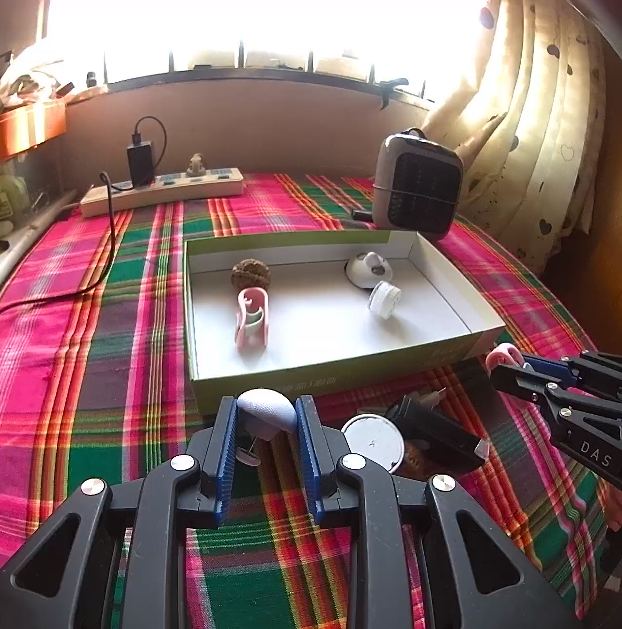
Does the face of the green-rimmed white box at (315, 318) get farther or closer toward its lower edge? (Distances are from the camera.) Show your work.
Normal (right, down, forward): [0.15, -0.73, -0.67]
Result: Closer

